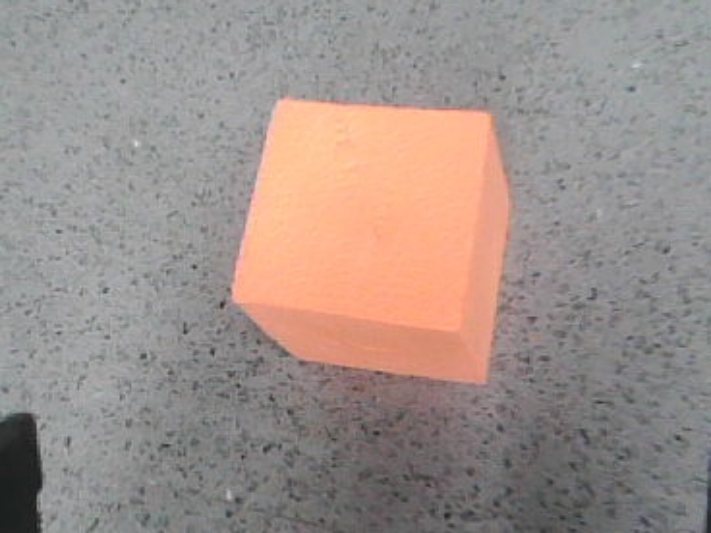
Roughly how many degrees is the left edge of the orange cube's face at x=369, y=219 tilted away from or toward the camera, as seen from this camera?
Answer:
Away from the camera by 12 degrees
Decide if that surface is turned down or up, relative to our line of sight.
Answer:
Up
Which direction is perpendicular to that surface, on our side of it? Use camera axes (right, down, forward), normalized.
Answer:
[-0.20, -0.34, -0.92]
